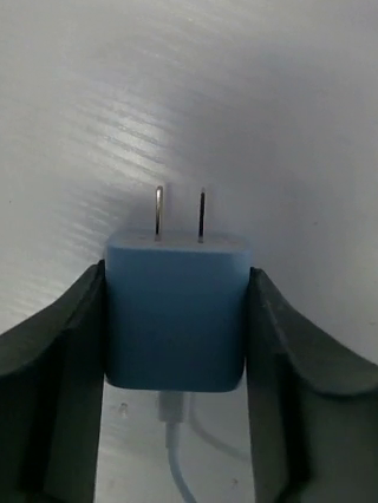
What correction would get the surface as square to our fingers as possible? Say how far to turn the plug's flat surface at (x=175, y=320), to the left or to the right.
Turn it 4° to the left.

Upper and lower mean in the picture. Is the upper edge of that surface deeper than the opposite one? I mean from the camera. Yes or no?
No.

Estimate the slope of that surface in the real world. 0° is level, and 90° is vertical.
4°.

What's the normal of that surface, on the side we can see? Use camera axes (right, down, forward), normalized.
[0.01, 0.16, -0.99]

